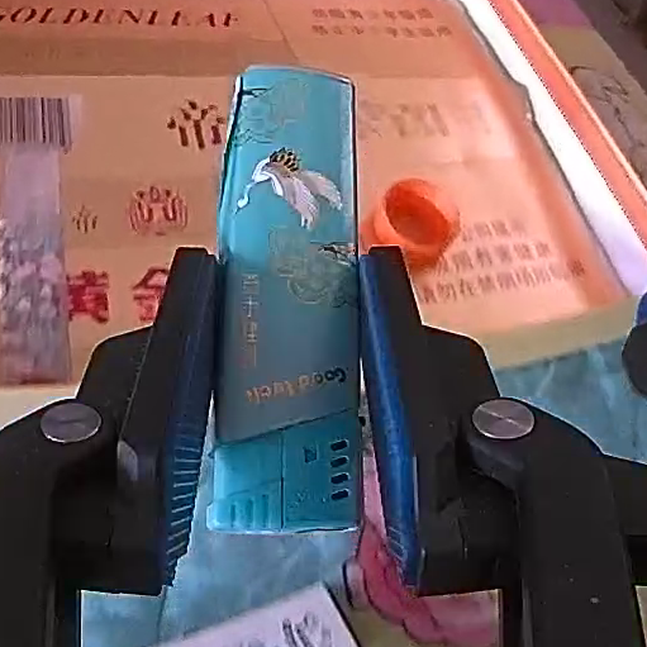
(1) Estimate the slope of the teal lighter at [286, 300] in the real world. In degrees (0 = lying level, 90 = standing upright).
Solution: 15 deg
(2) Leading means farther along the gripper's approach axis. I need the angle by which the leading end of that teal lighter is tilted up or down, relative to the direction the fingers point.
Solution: Up by 40 deg
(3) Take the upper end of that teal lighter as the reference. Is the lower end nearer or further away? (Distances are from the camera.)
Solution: Nearer
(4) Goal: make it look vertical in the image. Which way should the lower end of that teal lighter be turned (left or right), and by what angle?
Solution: Turn it left by 1 deg
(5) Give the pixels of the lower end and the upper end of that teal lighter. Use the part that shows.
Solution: [291, 532] and [282, 66]
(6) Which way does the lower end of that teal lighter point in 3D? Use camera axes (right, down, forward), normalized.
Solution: x=0.04, y=0.96, z=-0.27
